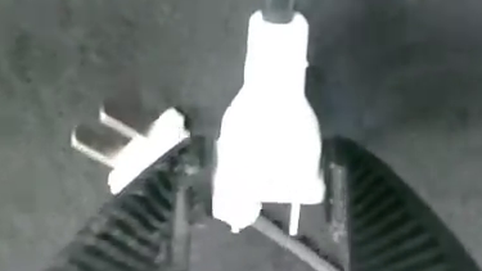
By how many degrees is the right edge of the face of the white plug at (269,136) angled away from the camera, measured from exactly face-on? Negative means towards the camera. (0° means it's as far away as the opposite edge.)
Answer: -3
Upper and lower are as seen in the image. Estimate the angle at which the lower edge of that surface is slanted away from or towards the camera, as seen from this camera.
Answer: 24 degrees away
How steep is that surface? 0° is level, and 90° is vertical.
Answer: 23 degrees
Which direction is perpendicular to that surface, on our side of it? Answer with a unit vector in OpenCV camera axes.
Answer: [-0.09, 0.41, -0.91]
